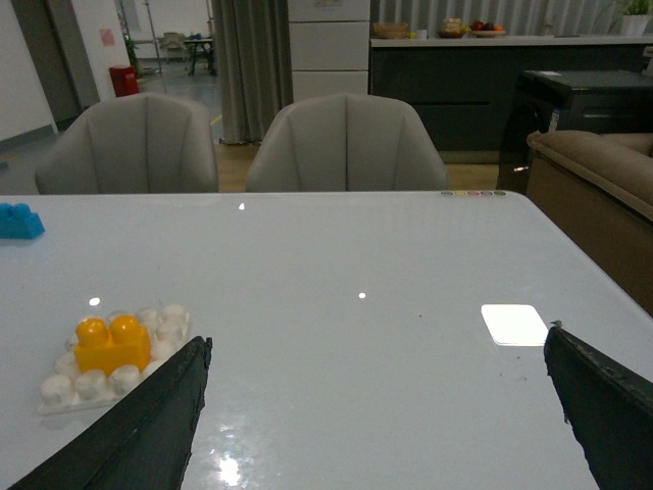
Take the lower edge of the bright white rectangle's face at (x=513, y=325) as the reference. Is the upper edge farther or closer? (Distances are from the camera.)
Farther.
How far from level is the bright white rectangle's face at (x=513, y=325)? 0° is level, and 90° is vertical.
0 deg.
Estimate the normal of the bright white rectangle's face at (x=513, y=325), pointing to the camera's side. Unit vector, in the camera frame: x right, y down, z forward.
[0.00, -0.88, -0.48]
